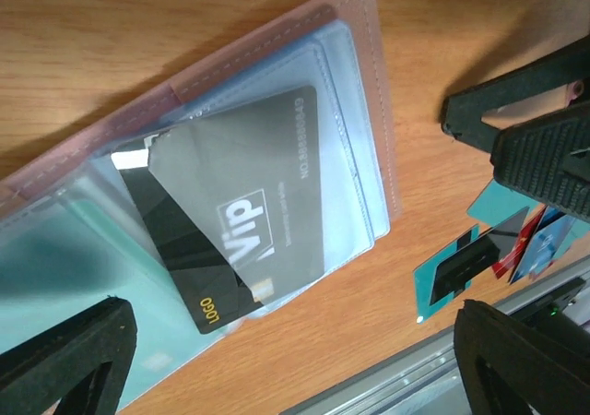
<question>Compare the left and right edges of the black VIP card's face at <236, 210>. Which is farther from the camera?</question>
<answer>right</answer>
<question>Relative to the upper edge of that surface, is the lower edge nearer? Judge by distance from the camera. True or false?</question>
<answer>false</answer>
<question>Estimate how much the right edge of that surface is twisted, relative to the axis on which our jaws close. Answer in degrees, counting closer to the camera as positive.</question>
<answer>-27</answer>
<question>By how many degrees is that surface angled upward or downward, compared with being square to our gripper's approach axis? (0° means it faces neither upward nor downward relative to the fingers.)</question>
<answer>12° down</answer>
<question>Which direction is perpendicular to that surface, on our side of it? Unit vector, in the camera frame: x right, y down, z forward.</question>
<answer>x=0.45, y=0.58, z=-0.68</answer>
